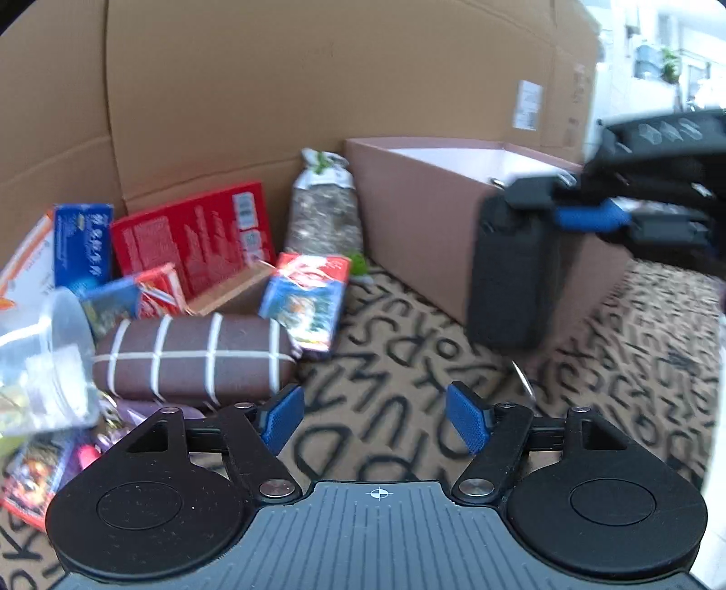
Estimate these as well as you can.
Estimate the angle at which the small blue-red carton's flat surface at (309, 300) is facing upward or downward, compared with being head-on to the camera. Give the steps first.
Normal (right, down, forward): [-0.02, -0.61, -0.79]
Result: up by 37 degrees
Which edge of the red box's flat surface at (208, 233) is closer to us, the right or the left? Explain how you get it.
Normal (right, down, forward): [0.57, 0.27, -0.77]
Result: left
